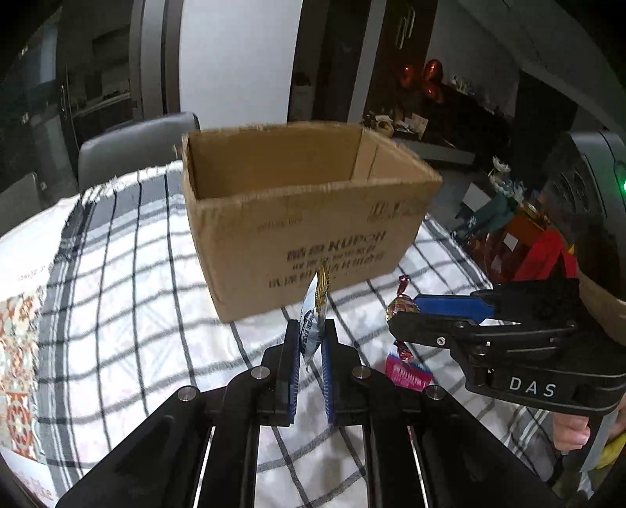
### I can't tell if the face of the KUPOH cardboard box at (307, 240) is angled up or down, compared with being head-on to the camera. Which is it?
down

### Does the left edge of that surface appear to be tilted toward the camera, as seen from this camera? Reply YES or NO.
YES

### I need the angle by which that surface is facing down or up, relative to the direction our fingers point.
down by 38 degrees

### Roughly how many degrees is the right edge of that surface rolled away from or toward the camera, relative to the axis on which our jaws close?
away from the camera by 24 degrees

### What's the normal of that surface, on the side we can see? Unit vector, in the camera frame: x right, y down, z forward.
[0.41, 0.71, -0.57]

